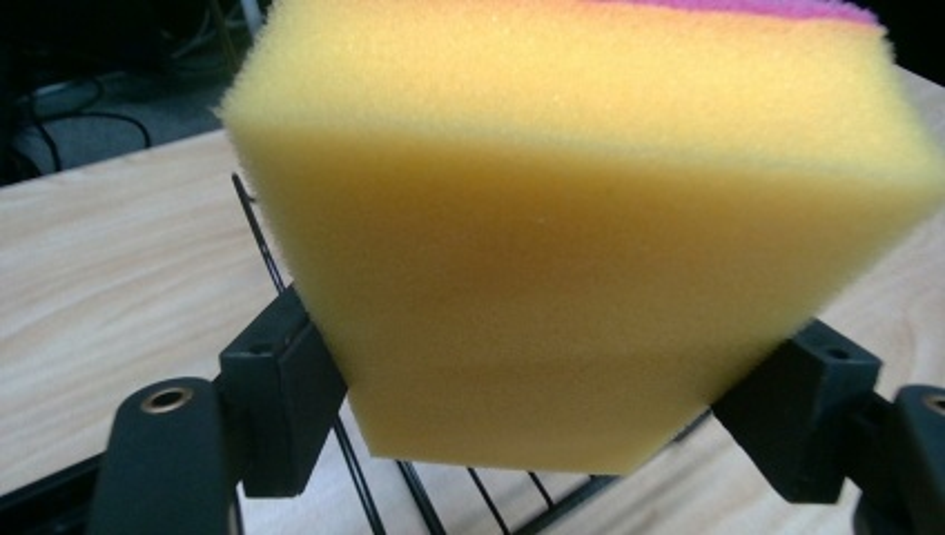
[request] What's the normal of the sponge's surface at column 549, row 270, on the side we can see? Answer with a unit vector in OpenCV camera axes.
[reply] [-0.07, 0.79, -0.60]
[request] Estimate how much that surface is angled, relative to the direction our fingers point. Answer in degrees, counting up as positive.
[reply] -35
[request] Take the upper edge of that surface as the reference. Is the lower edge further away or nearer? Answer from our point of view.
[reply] further away
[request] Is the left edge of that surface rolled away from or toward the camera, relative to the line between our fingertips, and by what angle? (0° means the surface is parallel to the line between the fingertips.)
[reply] 4° away from the camera
